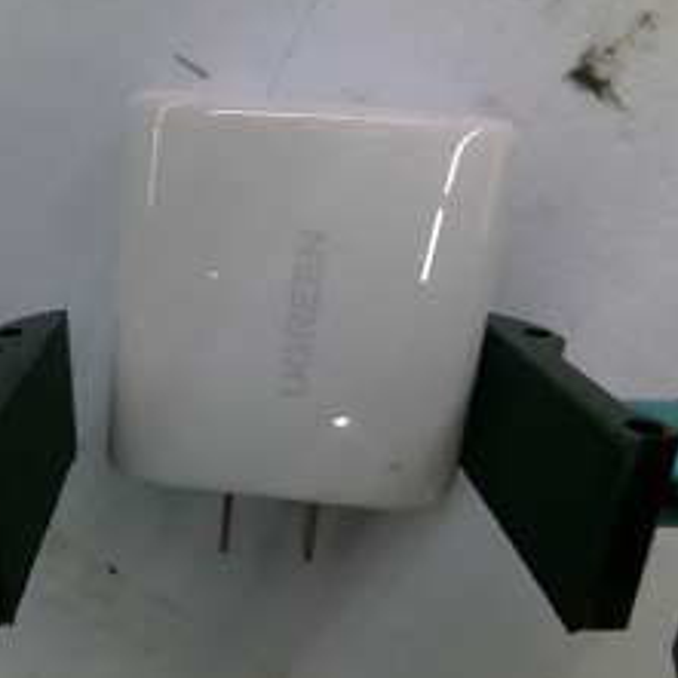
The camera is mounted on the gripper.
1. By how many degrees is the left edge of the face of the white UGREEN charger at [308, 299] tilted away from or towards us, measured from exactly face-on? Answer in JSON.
{"direction": "towards", "degrees": 4}
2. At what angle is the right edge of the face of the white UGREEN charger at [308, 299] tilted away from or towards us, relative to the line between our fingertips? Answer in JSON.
{"direction": "towards", "degrees": 4}
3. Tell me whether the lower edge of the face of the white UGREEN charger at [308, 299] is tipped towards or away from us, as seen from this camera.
away
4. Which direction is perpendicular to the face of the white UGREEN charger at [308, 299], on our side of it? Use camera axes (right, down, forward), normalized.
(0.12, 0.21, -0.97)
